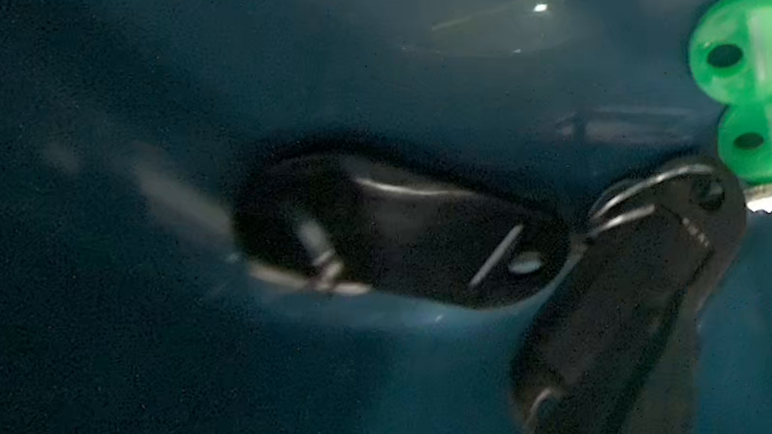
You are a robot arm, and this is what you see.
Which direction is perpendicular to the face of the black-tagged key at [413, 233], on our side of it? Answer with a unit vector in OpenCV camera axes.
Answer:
x=-0.35, y=0.48, z=-0.80
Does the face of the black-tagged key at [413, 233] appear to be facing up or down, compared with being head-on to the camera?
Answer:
Down.
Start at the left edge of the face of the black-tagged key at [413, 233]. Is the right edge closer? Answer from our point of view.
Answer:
Yes.
